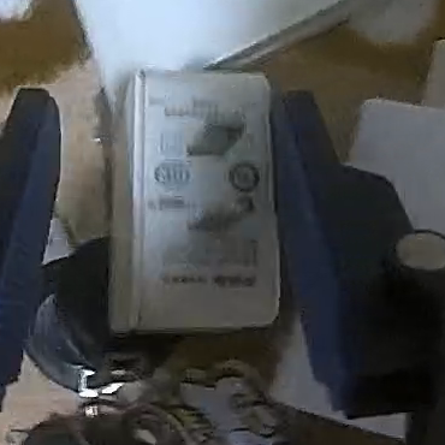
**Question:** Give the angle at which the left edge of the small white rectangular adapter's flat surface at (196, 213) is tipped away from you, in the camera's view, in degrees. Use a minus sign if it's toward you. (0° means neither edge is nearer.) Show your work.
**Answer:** Normal (right, down, forward): [0.00, 0.01, -1.00]
Result: 2

